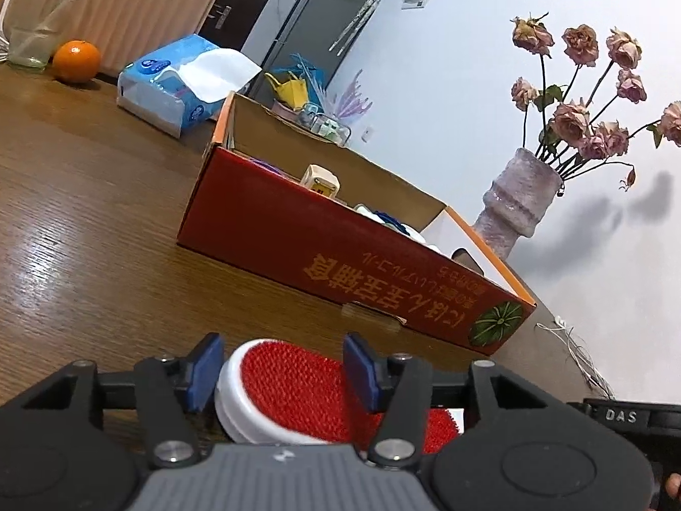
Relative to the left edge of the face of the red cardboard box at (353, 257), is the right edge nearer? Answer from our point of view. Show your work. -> Normal (right, down, forward): x=0.17, y=0.58, z=-0.79
Result: No.
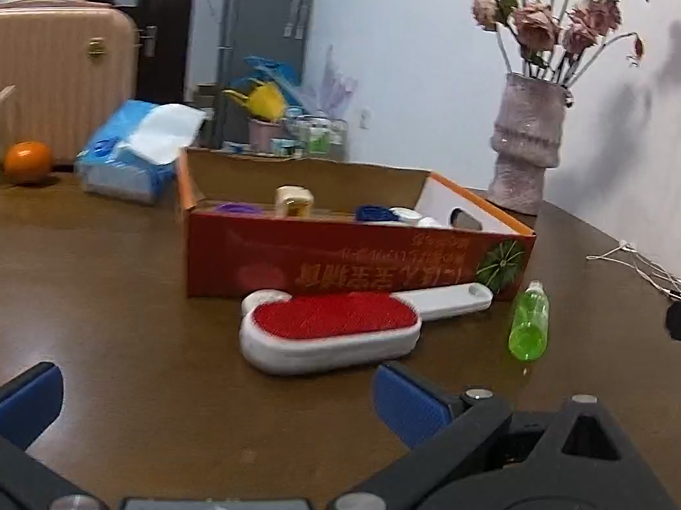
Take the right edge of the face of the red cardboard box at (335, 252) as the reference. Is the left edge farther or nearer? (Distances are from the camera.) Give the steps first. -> Normal (right, down, forward): x=0.31, y=0.40, z=-0.86
Result: Nearer.
